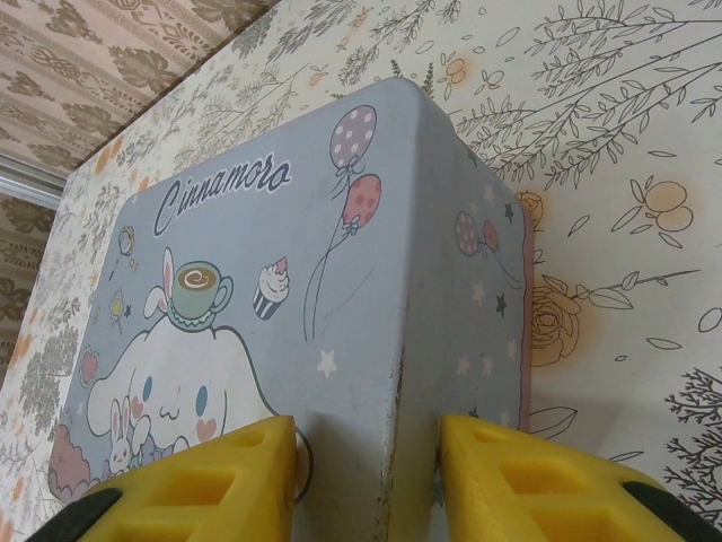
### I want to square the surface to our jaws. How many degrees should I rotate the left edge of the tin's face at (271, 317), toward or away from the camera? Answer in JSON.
{"turn": "toward", "degrees": 38}

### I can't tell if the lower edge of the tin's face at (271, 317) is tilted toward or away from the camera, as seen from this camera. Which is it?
Toward

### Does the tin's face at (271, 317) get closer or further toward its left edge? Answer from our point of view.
Further

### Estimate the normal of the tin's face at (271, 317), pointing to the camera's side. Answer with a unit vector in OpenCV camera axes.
(-0.63, -0.26, -0.73)

